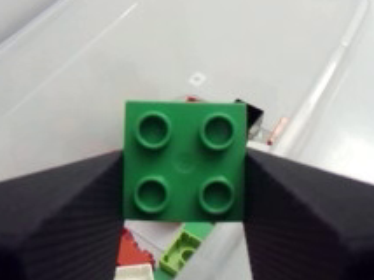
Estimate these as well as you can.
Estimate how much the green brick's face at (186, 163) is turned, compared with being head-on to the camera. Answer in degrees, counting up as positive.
-3
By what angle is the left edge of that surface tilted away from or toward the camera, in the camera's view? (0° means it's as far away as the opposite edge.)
away by 1°
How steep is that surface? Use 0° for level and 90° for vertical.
33°
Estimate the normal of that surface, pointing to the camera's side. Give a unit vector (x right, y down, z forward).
(-0.01, 0.00, -1.00)
